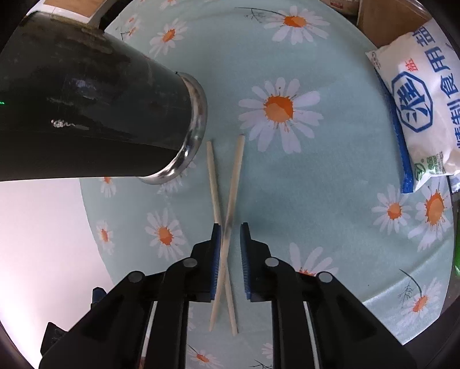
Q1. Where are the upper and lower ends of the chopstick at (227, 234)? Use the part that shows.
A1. (241, 134) and (212, 331)

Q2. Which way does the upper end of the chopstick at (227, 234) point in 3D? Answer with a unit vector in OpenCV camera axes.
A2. [0.14, -0.99, -0.09]

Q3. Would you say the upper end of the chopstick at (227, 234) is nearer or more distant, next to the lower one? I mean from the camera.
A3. Nearer

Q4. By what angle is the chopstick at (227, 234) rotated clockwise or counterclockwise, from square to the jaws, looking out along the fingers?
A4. 8° clockwise

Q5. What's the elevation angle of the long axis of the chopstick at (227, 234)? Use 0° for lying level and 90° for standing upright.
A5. 1°

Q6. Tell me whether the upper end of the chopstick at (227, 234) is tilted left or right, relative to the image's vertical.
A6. Right

